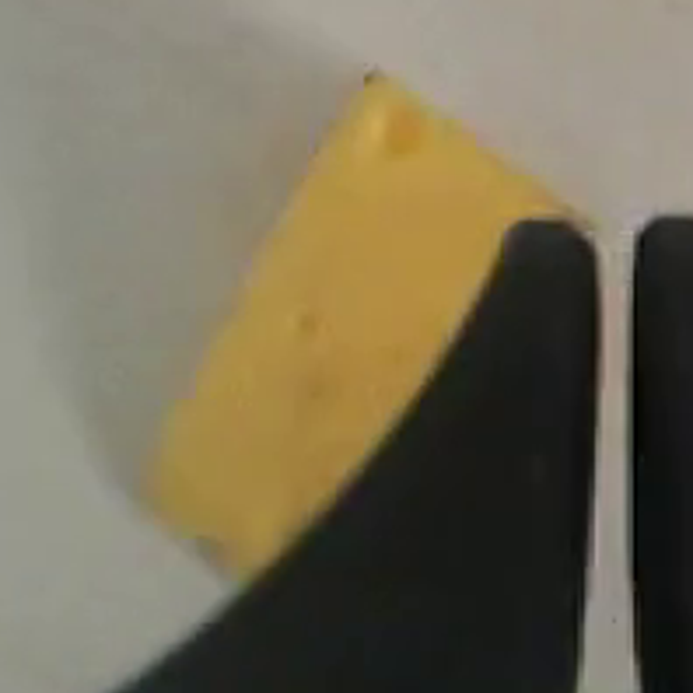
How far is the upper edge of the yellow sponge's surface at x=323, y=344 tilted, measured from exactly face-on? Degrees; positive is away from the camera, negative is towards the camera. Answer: -14
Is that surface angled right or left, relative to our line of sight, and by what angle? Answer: 29 degrees left
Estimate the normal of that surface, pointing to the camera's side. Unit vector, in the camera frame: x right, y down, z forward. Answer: x=-0.46, y=0.21, z=-0.86
